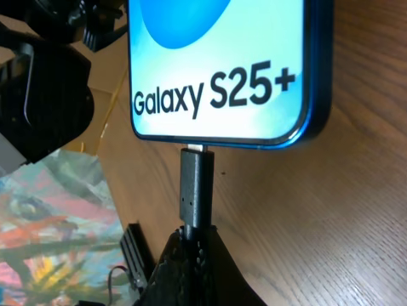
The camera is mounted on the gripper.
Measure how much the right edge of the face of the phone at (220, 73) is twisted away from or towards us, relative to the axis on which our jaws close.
towards by 46 degrees
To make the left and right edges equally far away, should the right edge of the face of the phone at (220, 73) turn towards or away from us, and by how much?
turn it away from us by 39 degrees
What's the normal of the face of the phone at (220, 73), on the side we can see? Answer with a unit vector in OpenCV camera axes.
x=-0.67, y=0.07, z=-0.74
